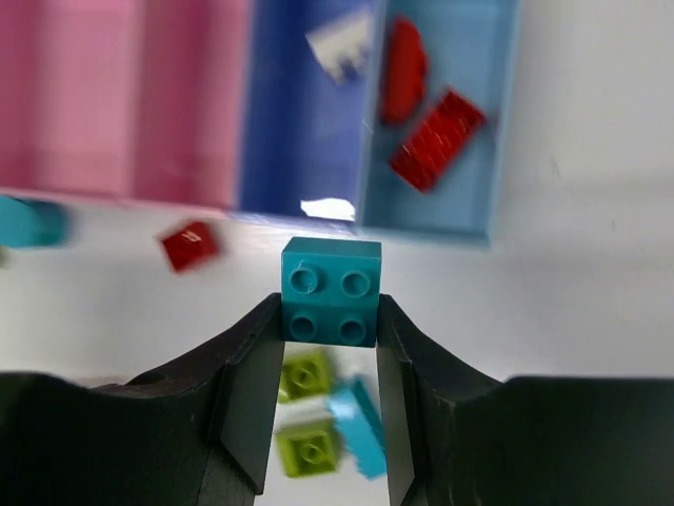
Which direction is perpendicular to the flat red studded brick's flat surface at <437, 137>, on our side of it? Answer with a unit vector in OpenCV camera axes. x=-0.22, y=0.05, z=-0.97
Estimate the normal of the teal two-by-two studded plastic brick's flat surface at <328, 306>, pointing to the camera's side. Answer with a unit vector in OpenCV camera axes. x=-0.12, y=0.22, z=-0.97
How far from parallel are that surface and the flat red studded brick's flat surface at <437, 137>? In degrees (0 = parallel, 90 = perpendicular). 11 degrees
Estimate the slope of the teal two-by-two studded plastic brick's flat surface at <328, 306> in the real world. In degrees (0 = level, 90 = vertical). 9 degrees
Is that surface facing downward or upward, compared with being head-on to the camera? Downward
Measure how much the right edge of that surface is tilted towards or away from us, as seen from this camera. 9 degrees towards us
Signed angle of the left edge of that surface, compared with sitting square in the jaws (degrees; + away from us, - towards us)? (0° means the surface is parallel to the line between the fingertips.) 5
